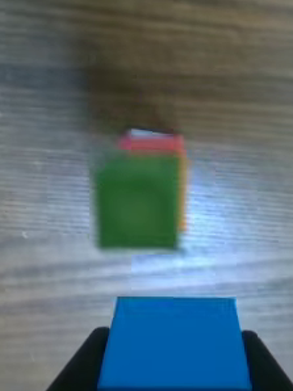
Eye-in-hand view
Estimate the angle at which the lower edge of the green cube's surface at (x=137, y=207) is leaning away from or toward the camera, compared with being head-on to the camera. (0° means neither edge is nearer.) 11 degrees away
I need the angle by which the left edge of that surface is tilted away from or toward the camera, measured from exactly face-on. 6 degrees away
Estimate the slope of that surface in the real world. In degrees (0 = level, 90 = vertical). 7 degrees
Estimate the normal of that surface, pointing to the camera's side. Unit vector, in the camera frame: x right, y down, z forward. [-0.09, 0.15, -0.98]
